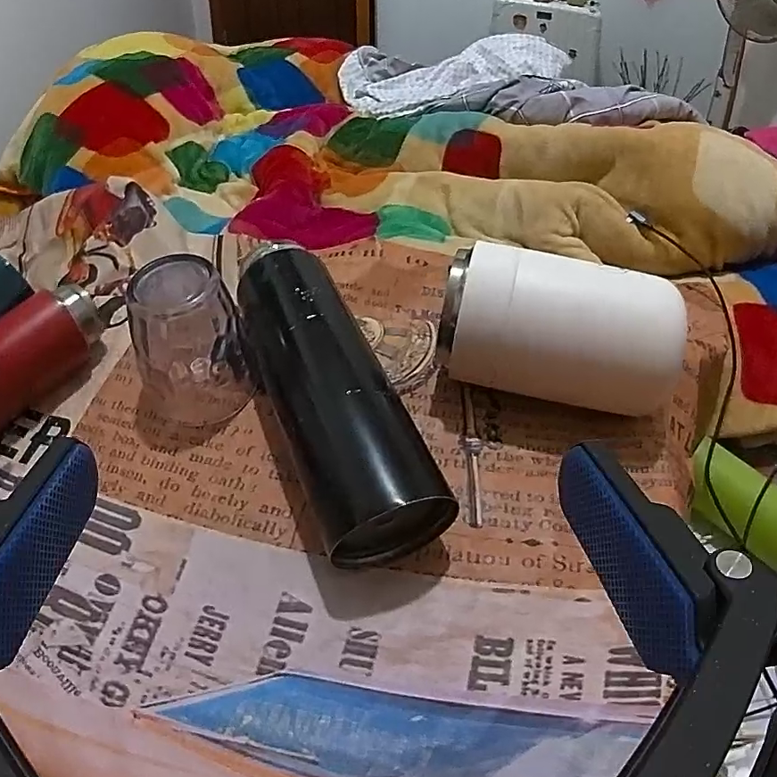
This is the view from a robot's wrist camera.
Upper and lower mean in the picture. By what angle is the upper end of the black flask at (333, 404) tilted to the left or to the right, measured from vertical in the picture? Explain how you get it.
Ends: upper (254, 252); lower (414, 553)
Result: 28° left.
